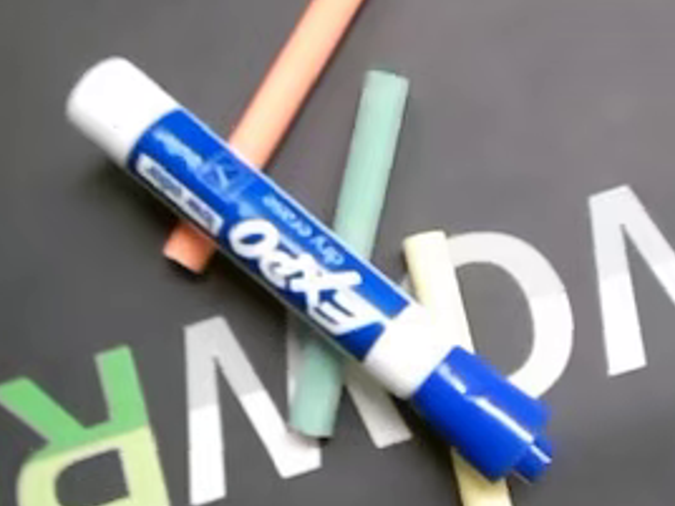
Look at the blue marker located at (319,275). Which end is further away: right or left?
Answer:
left
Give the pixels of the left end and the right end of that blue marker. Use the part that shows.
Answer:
(84,75) and (545,467)
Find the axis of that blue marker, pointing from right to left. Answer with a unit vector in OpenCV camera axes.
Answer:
(-0.75, -0.64, 0.18)
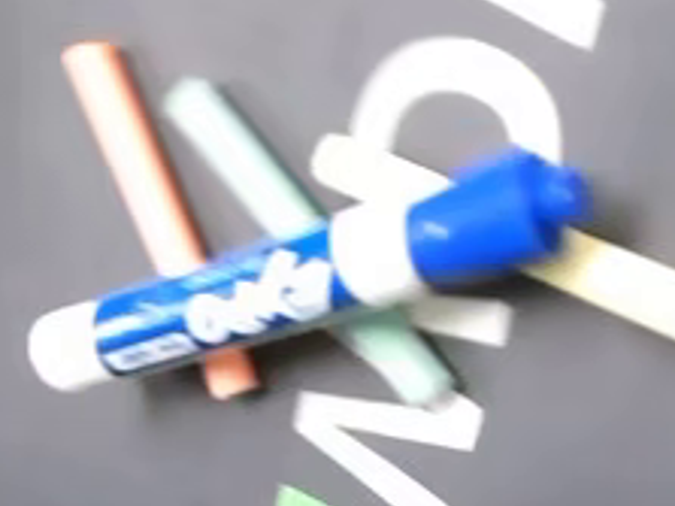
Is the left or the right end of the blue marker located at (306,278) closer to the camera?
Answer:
right
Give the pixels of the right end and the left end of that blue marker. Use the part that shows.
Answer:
(588,192) and (31,361)
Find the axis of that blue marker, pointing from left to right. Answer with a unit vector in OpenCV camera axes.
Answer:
(0.82, -0.25, -0.52)
